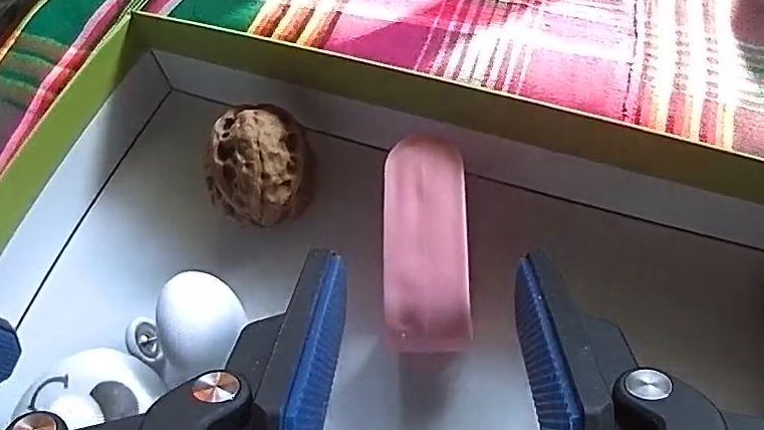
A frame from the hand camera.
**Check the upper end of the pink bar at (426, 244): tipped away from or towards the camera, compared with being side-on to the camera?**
away

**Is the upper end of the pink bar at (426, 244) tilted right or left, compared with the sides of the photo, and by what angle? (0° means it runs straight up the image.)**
0 degrees

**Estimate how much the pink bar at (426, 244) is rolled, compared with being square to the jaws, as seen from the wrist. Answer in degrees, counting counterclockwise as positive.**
0

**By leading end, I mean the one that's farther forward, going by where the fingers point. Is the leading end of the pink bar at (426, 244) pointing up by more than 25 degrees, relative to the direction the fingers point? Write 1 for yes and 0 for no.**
1

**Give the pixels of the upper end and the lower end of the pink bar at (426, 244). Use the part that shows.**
(426, 135) and (426, 352)

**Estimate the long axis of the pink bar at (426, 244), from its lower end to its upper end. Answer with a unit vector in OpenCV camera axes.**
x=0.03, y=-0.95, z=0.30

